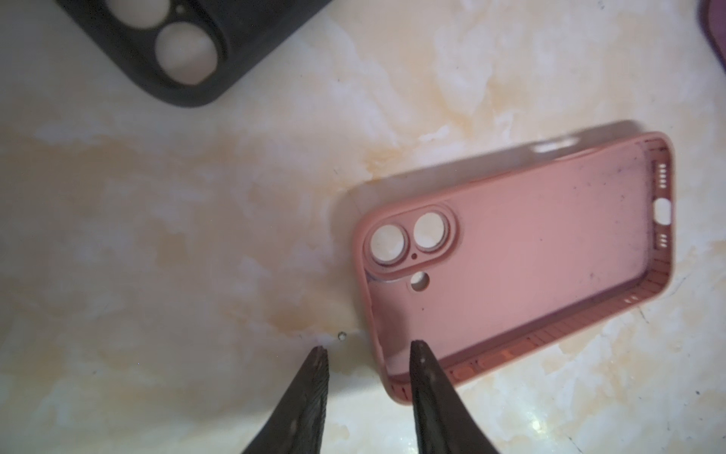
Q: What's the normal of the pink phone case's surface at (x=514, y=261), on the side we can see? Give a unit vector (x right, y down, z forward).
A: [0.21, 0.17, -0.96]
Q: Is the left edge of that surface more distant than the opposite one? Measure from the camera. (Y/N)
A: N
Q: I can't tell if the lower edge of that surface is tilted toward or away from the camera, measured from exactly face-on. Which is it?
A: away from the camera
